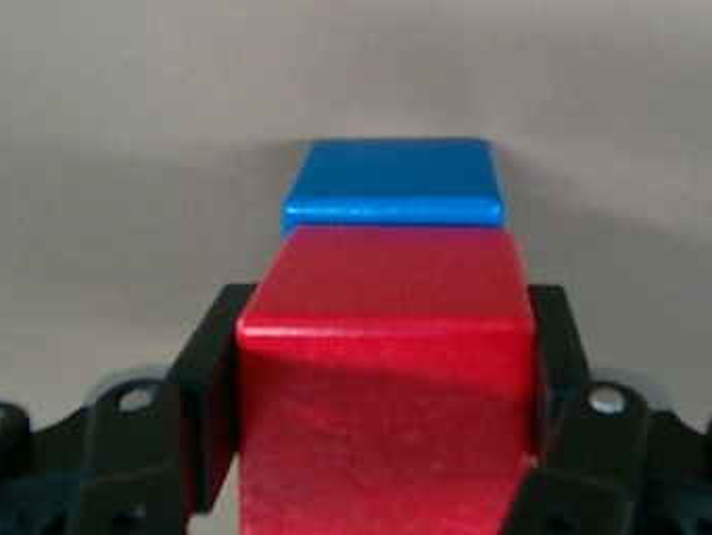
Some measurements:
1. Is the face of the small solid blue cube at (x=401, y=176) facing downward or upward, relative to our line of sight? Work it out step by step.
Normal (right, down, forward): (-0.04, -0.90, -0.44)
Result: Up
